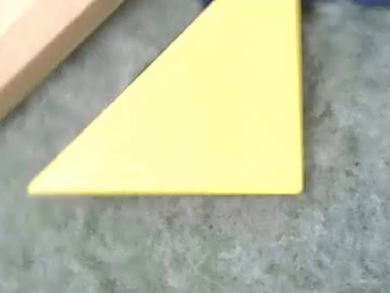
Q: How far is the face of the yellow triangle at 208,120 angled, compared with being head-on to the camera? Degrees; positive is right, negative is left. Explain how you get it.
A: Normal (right, down, forward): x=-0.10, y=-0.32, z=-0.94
Result: -4
